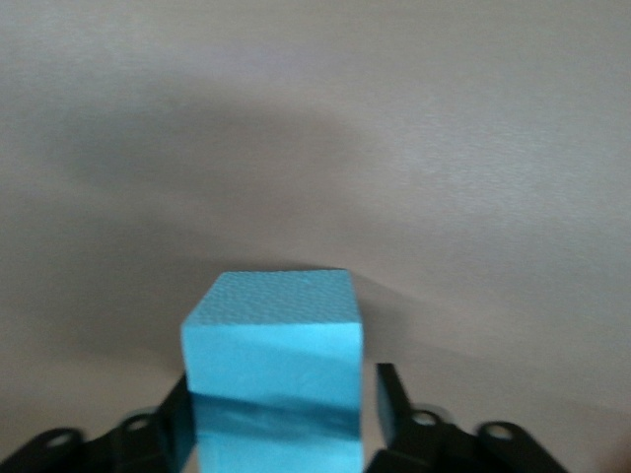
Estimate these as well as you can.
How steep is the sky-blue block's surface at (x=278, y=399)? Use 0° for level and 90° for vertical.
2 degrees
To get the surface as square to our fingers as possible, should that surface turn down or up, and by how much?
turn it 5 degrees up
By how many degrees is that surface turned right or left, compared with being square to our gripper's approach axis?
1 degree left
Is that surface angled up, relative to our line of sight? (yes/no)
no
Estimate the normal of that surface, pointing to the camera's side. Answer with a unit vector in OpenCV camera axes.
[-0.01, 0.19, -0.98]
